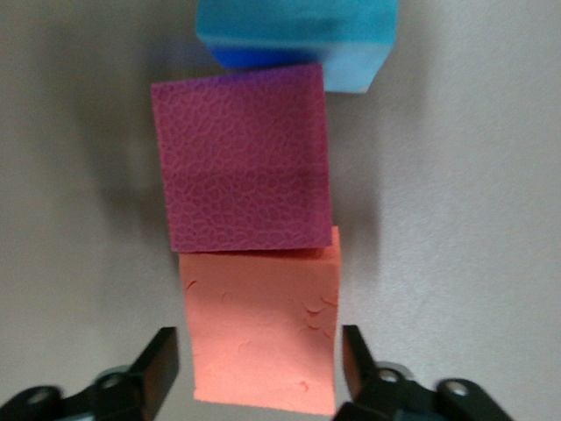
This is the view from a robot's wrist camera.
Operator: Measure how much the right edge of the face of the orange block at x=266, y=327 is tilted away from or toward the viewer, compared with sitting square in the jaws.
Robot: 8 deg toward the viewer
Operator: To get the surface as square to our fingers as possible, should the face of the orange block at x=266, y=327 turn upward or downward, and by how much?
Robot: turn it 1 deg upward
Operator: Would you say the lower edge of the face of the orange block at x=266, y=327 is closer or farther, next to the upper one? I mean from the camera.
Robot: farther
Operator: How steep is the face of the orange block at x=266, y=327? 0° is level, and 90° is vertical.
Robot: 2 deg
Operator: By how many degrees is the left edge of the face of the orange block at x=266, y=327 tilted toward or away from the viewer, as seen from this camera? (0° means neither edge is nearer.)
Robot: 11 deg away from the viewer
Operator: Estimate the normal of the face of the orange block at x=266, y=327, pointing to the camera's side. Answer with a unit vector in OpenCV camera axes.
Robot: (-0.14, 0.14, -0.98)
